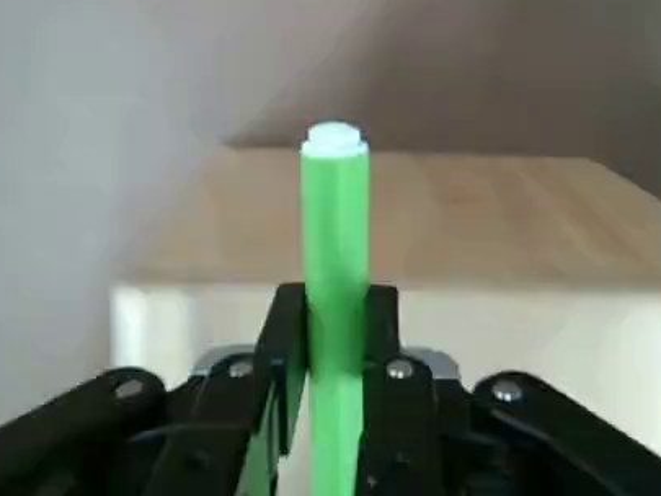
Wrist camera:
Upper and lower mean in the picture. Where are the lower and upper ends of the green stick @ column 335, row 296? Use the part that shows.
column 339, row 495 and column 332, row 123
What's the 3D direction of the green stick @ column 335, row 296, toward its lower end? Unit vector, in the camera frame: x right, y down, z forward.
x=0.02, y=0.94, z=0.33
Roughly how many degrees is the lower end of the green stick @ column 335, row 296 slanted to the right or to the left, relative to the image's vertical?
1° right
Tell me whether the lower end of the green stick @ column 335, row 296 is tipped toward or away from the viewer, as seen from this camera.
away
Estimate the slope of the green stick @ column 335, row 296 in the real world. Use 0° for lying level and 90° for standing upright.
3°
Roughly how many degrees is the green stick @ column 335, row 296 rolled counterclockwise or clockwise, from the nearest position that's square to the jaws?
0°
